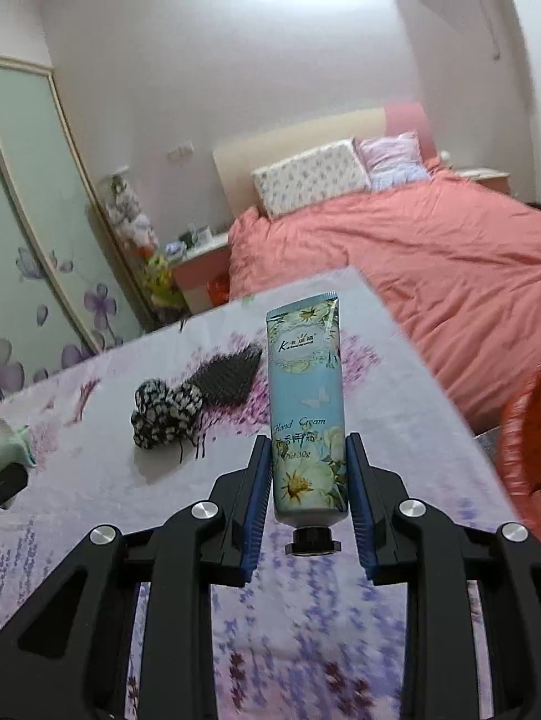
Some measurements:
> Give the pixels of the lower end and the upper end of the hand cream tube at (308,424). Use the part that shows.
(313,554) and (304,293)
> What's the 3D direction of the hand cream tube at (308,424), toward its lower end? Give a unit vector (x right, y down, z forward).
x=-0.02, y=0.87, z=-0.50
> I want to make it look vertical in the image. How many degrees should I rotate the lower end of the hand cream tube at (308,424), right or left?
Turn it left by 2°.
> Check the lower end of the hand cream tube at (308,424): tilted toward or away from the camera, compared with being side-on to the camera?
Toward.
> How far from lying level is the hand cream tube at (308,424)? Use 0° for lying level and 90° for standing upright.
22°.
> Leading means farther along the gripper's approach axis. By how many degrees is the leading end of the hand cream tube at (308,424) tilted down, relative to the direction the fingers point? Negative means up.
-46
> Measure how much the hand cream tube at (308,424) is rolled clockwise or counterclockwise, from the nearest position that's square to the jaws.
Counterclockwise by 3°.
